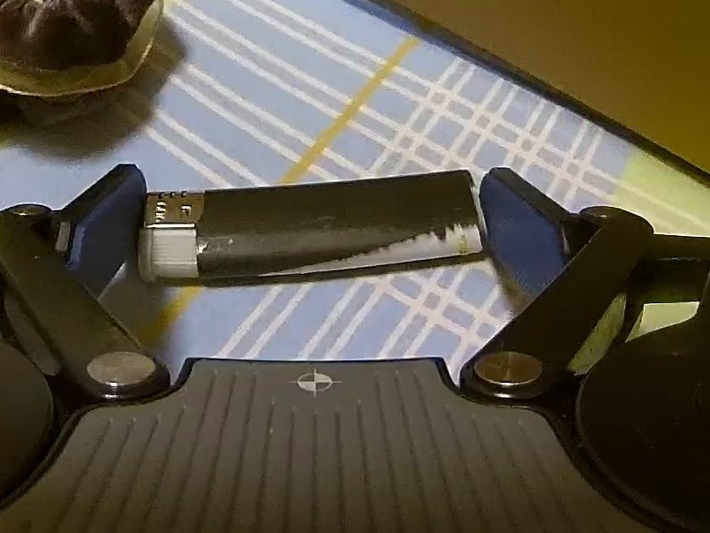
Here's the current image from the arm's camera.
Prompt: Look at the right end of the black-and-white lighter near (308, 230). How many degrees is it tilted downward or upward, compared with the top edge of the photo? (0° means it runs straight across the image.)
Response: upward by 6°

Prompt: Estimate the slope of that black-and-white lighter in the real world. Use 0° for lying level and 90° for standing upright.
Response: 1°

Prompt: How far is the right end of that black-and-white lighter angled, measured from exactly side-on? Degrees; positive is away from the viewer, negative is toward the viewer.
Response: 3

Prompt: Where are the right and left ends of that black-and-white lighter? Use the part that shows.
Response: (479, 209) and (137, 242)

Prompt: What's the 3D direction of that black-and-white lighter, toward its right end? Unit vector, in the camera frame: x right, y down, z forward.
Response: [0.99, -0.11, 0.11]

